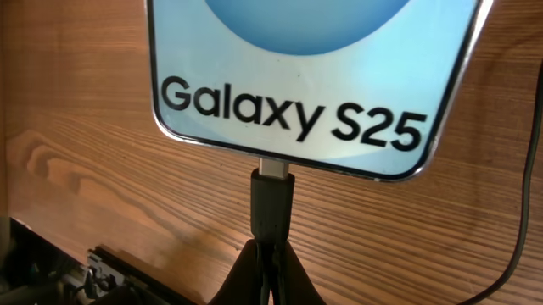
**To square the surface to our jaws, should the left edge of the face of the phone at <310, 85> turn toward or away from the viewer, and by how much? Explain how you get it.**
Normal (right, down, forward): [-0.24, 0.31, -0.92]
Line between the fingertips: [1.00, 0.01, 0.00]
Result: Turn it toward the viewer by 14 degrees.

